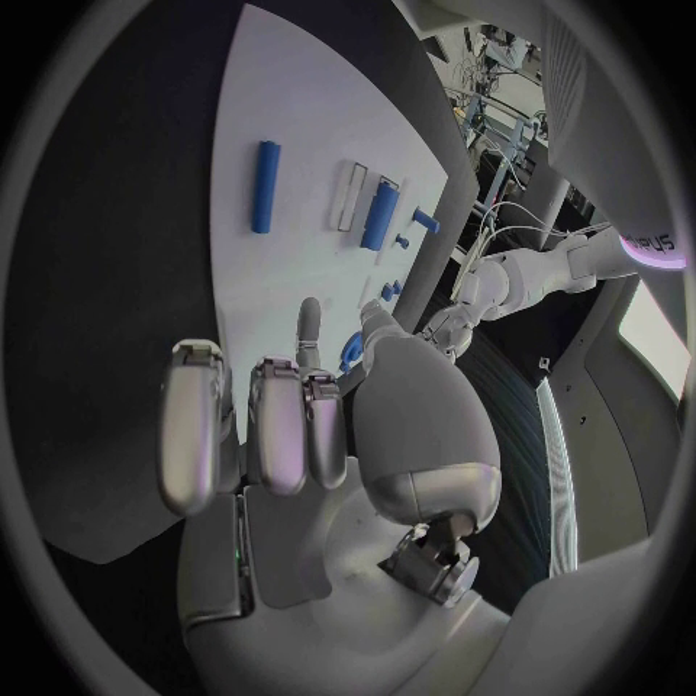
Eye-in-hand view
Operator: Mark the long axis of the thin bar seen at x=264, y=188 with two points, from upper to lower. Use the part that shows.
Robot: x=269, y=140 and x=260, y=234
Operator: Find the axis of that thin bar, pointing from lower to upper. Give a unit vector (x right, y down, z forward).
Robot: (0.28, -0.71, -0.65)
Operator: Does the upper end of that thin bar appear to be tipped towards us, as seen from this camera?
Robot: yep
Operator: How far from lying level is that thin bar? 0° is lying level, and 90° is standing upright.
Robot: 1°
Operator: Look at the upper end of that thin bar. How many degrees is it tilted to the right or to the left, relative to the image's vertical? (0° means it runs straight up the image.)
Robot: right by 5°
